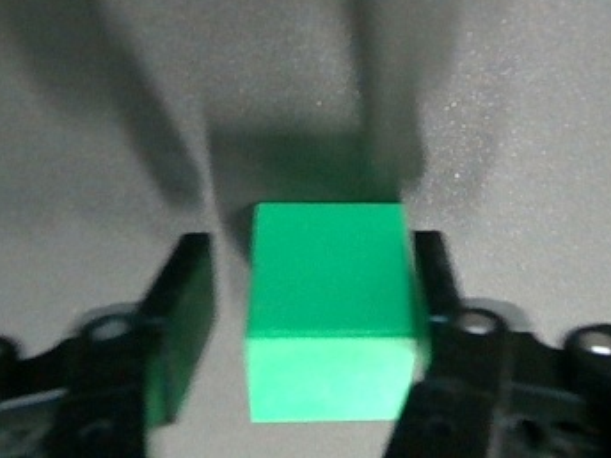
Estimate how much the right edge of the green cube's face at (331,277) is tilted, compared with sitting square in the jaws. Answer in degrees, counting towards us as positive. -3
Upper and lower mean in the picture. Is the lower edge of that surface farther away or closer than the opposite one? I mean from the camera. closer
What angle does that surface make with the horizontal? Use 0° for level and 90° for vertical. 90 deg
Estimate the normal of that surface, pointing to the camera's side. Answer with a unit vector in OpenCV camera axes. [-0.02, -0.63, -0.77]
